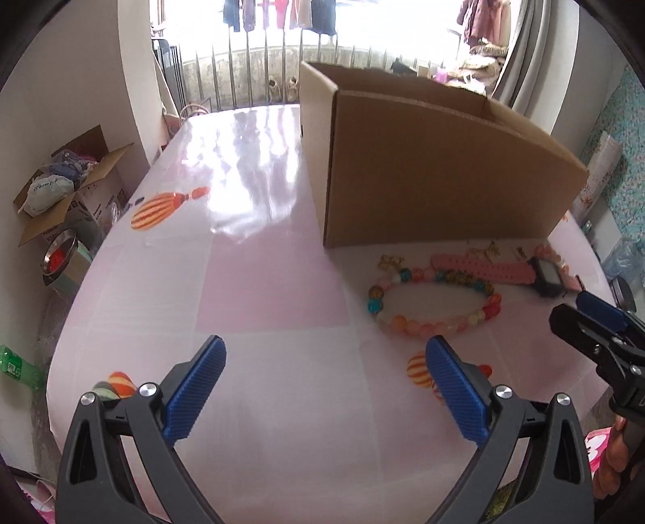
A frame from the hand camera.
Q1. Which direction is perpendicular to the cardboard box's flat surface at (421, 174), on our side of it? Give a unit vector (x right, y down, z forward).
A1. (0.12, 0.77, -0.63)

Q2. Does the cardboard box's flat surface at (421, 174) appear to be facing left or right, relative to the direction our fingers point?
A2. Right

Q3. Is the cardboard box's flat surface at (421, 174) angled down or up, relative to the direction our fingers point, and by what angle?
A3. 37 degrees down

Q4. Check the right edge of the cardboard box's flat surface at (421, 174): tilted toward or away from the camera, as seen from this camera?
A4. Away from the camera

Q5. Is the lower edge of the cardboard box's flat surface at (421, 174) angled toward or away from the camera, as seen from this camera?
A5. Away from the camera

